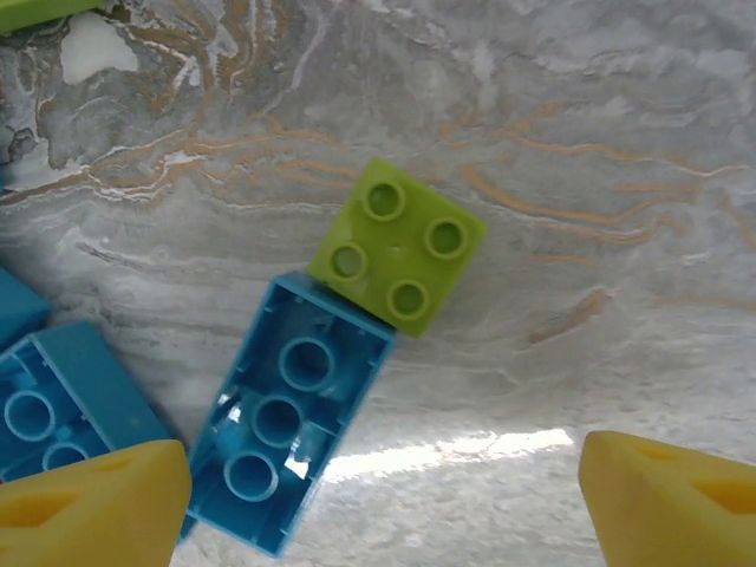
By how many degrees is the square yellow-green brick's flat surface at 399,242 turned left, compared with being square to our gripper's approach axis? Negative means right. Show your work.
Normal (right, down, forward): [-0.08, 0.12, -0.99]
Fingers: [0.00, -0.43, 0.91]
Result: 5
